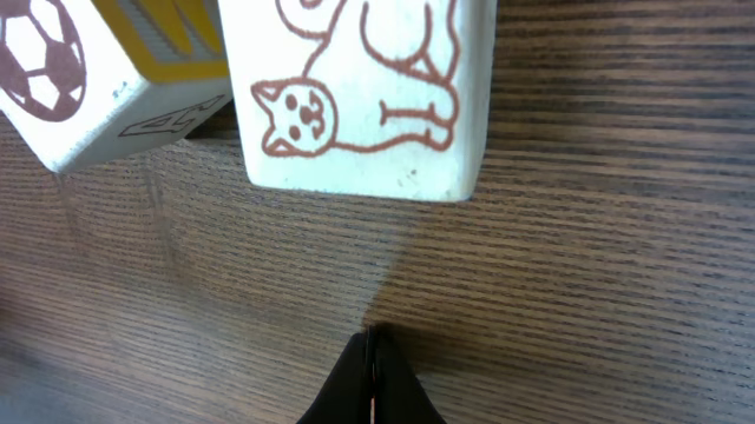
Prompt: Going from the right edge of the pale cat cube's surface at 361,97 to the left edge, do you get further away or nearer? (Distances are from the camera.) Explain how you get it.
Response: Normal (right, down, forward): [-0.30, 0.36, -0.88]
Result: further away

